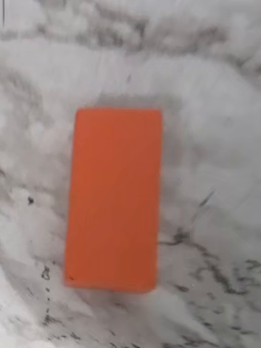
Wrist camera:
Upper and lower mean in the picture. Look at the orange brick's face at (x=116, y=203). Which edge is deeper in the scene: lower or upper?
the upper edge

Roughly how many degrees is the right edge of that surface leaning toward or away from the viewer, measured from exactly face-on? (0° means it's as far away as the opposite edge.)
away from the viewer by 8°

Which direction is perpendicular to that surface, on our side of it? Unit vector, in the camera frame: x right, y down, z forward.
(0.15, -0.33, -0.93)

